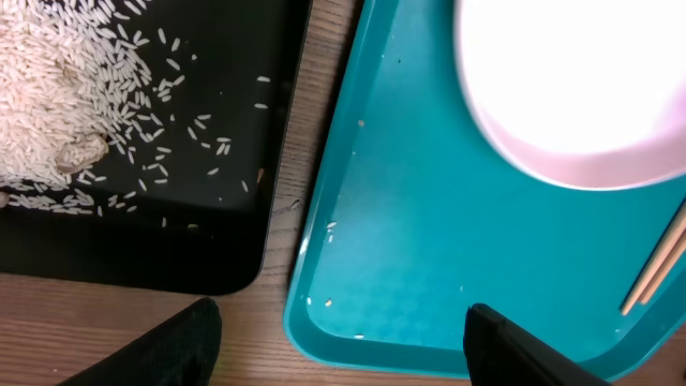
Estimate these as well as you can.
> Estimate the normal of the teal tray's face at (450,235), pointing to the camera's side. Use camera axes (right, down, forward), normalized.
x=0.09, y=0.45, z=-0.89
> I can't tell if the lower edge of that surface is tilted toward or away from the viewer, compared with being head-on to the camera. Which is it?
away
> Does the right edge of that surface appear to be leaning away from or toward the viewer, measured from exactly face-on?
away
